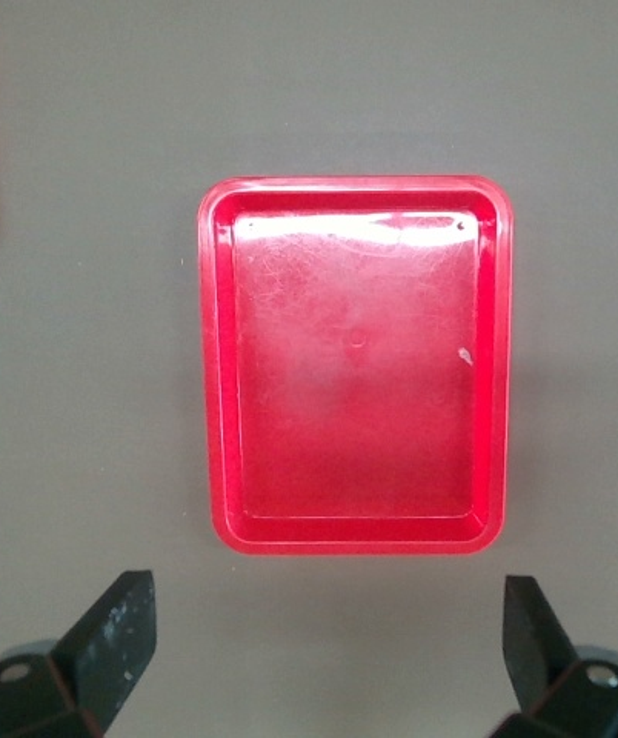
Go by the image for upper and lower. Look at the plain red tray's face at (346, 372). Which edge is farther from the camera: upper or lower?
The lower edge
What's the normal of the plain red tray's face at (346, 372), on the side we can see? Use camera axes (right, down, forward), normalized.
[-0.12, 0.15, -0.98]
